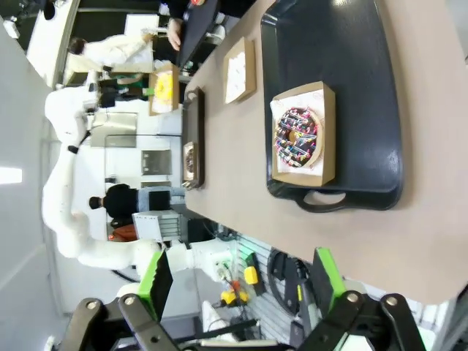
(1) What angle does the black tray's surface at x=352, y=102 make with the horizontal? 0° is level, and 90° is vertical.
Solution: 2 deg
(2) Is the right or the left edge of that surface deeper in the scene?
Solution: left
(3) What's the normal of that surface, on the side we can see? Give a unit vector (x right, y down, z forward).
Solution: (-0.91, 0.01, -0.41)
